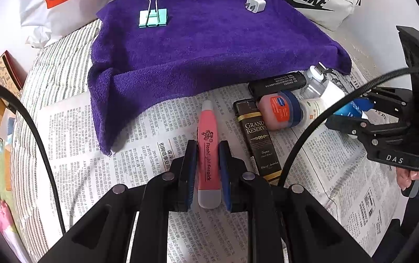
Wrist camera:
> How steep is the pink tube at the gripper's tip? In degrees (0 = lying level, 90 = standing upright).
3 deg.
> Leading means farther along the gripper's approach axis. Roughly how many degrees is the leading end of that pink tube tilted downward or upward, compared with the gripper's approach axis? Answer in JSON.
{"direction": "up", "degrees": 47}
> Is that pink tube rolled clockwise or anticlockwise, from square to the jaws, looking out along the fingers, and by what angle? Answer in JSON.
{"direction": "anticlockwise", "degrees": 1}
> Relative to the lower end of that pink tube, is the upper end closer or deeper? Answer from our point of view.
Deeper.
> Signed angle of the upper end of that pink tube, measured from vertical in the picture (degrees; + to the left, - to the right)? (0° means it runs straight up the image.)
1
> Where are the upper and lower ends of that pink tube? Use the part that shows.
[207, 100] and [209, 208]
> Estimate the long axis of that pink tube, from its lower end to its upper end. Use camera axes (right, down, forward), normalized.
(-0.02, -0.95, 0.31)
